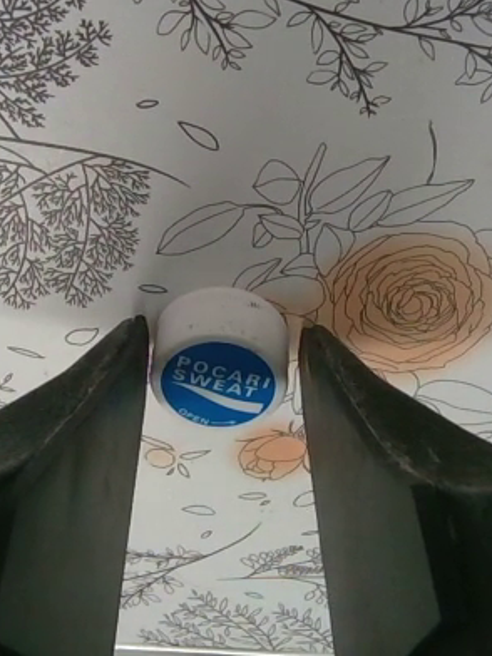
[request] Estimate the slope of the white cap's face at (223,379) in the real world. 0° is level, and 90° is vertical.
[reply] 2 degrees
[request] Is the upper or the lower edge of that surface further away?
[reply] the lower edge
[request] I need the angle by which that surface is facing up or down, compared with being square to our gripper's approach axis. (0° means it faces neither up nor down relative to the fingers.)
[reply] up by 20 degrees
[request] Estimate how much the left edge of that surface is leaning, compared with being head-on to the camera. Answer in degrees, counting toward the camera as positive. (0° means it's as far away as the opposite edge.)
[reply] -3
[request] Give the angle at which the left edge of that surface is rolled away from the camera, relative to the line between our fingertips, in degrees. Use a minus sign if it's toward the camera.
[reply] 1
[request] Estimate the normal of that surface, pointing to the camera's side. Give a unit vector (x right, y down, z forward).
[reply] (-0.01, 0.60, -0.80)
